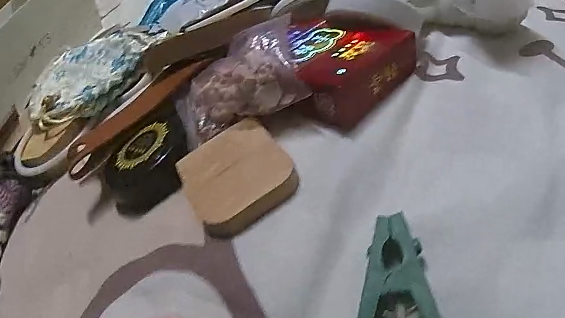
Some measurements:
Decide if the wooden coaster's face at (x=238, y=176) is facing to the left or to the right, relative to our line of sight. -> To the left.
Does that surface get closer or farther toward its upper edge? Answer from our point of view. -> Farther.
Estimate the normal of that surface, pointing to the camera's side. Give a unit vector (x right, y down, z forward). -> (-0.31, -0.71, -0.63)
